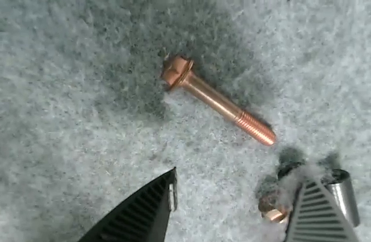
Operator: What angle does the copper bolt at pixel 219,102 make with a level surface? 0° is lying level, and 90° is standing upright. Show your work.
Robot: Ends: right 273,142; left 166,63
Axis, left to right (right, down, forward): [0.80, 0.54, 0.27]
Up: [0.17, 0.13, -0.98]
Result: 4 degrees
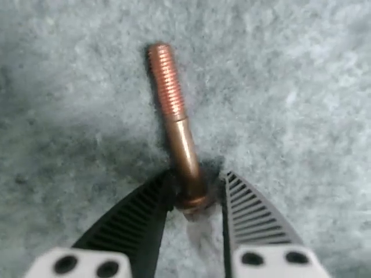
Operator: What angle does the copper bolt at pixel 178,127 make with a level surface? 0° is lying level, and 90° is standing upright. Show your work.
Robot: Ends: upper 158,43; lower 198,209
Axis, lower to upper (right, down, forward): [-0.22, -0.94, -0.26]
Up: [-0.01, 0.33, -0.95]
Result: 4 degrees
